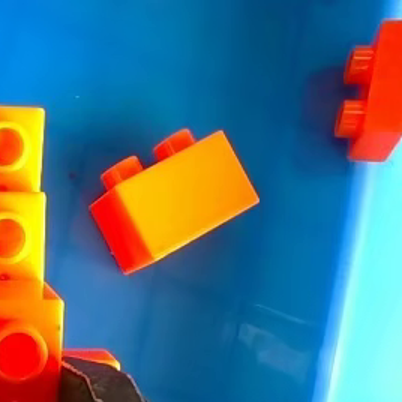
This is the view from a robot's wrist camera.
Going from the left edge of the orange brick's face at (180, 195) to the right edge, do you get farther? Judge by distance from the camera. yes
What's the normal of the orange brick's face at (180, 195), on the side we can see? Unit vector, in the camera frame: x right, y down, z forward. [0.56, -0.31, -0.77]
